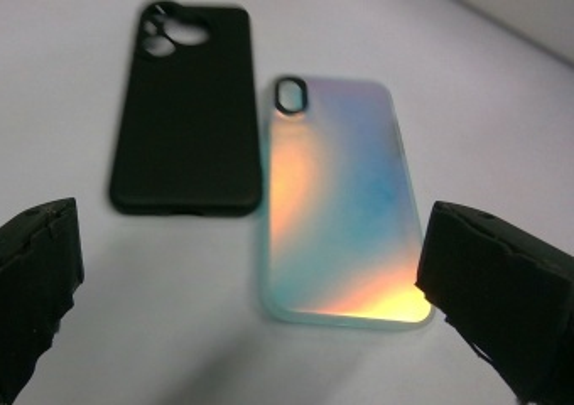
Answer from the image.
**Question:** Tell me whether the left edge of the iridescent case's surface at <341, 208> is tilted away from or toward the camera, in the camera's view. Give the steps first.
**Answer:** Normal (right, down, forward): (0.20, -0.50, -0.84)
Result: toward the camera

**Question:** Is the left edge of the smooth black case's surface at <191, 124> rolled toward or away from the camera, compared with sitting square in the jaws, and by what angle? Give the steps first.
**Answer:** Normal (right, down, forward): (0.20, -0.49, -0.85)
Line between the fingertips: (0.98, 0.00, 0.19)
Result: toward the camera by 2 deg

